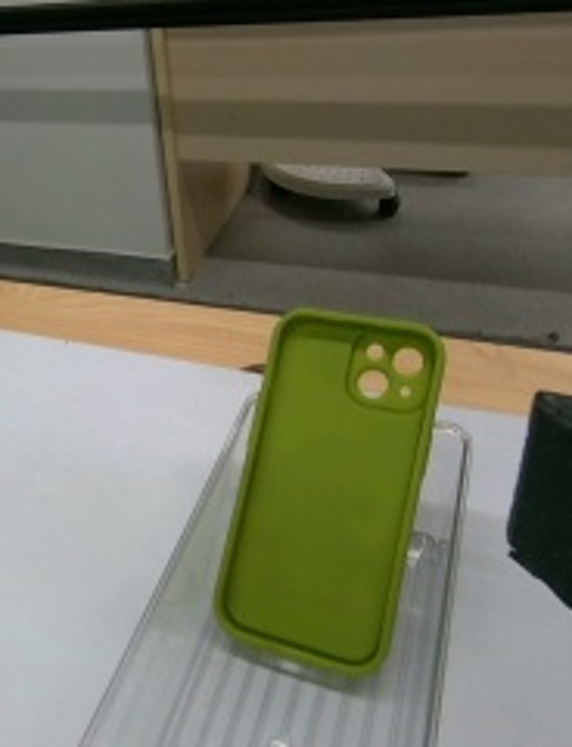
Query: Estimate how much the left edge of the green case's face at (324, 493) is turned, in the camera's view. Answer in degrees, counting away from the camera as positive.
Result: 4
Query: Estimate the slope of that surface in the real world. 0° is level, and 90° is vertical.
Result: 41 deg
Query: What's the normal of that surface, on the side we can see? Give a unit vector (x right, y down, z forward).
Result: x=-0.12, y=-0.21, z=-0.97
